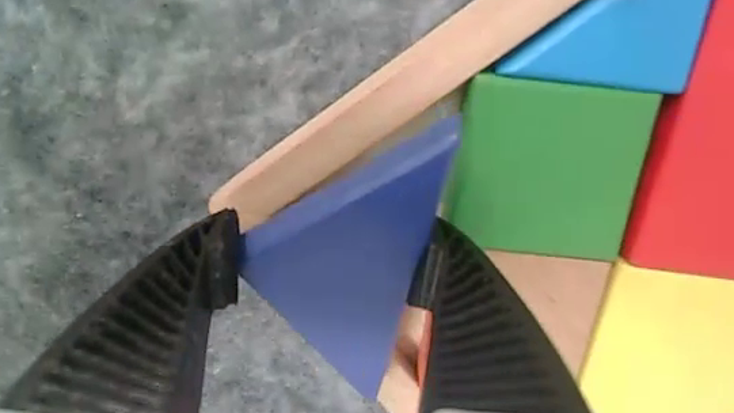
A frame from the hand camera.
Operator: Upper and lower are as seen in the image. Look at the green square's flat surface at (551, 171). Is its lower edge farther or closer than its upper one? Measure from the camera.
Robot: farther
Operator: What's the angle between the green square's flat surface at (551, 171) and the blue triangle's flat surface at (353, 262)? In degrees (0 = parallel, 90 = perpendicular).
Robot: 13°
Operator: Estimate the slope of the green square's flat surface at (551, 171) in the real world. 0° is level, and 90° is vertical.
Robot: 1°
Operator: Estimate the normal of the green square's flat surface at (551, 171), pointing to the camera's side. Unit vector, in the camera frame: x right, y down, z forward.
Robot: x=0.04, y=0.41, z=-0.91
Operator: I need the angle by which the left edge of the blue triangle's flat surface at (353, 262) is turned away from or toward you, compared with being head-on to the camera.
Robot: 1° toward
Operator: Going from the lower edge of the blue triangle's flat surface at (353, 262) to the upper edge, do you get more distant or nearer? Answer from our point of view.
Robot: nearer
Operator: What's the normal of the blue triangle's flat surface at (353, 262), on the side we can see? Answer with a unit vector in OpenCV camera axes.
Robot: x=0.03, y=0.61, z=-0.79
